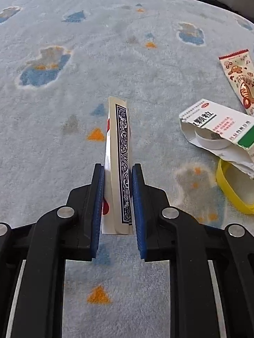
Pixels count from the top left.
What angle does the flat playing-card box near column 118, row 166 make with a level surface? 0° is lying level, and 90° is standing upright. 1°
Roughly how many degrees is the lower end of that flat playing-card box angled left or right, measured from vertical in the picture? 0°
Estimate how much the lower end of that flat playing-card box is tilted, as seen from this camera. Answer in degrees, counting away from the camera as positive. -28
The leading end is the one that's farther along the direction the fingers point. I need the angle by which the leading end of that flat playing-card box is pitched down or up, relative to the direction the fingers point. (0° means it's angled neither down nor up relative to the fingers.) 38° up
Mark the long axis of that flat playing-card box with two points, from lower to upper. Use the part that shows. column 117, row 234 and column 118, row 96
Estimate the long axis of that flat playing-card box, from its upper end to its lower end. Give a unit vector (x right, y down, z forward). x=0.02, y=0.91, z=-0.42
